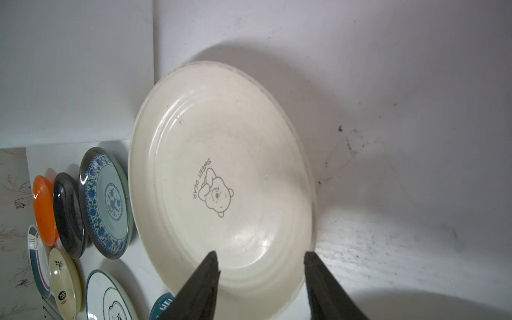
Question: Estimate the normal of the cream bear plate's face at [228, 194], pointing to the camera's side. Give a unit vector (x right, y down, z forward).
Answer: [-0.47, 0.11, -0.87]

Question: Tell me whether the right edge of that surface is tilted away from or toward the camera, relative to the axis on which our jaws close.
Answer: toward

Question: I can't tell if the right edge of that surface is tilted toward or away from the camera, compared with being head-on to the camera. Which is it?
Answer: toward

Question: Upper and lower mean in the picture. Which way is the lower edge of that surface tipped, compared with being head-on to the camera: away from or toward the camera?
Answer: away

